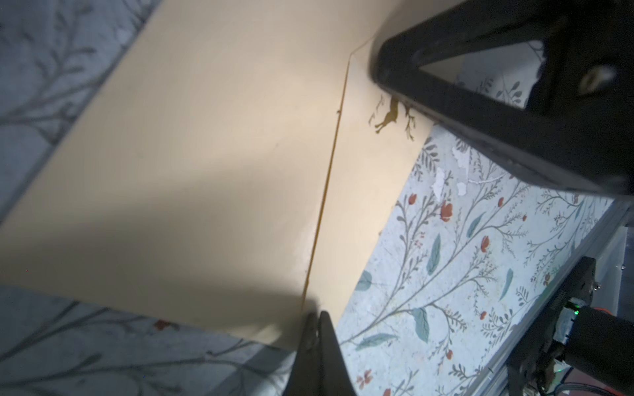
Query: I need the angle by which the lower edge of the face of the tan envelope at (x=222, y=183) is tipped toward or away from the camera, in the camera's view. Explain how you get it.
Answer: Normal (right, down, forward): x=0.46, y=0.15, z=-0.88
Result: 5 deg away
